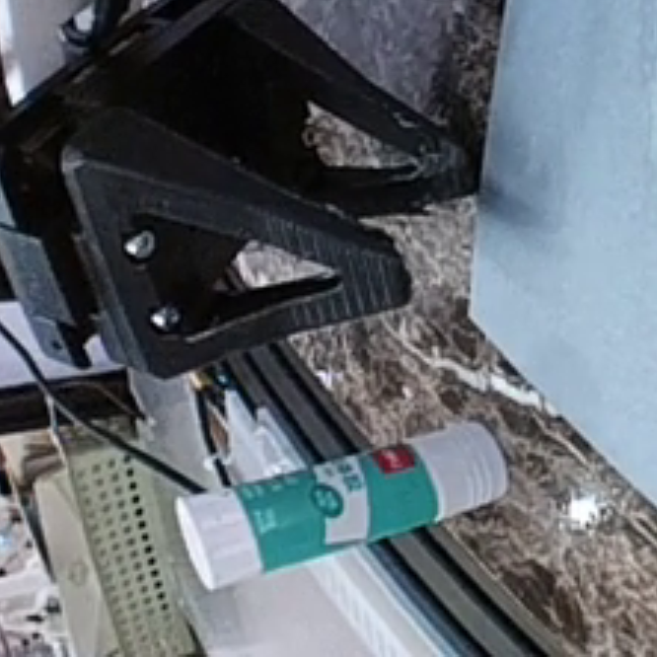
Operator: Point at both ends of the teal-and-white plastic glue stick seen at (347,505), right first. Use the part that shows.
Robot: (503,457) and (188,548)
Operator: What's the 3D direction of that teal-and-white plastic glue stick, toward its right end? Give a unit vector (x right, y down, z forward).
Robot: [0.92, -0.20, 0.34]
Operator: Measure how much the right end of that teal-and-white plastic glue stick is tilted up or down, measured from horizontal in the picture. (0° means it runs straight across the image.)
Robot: up by 16°
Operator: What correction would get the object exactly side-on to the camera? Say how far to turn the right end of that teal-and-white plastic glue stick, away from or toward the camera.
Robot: turn it toward the camera by 18°
